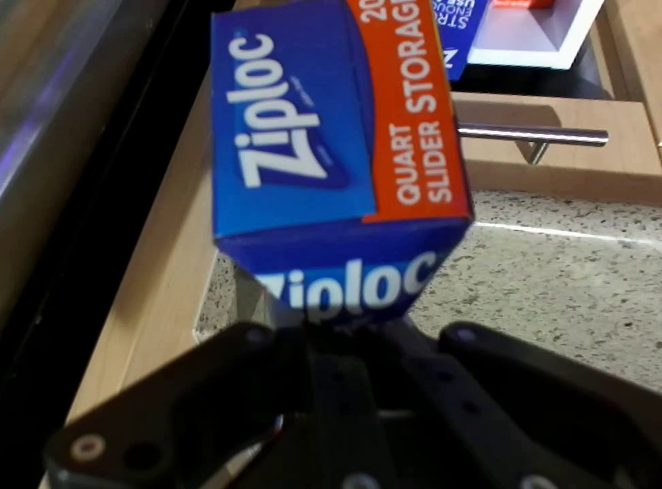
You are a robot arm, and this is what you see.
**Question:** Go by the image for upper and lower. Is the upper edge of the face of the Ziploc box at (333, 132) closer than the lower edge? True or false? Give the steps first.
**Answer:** Normal (right, down, forward): (0.12, -0.32, -0.94)
Result: false

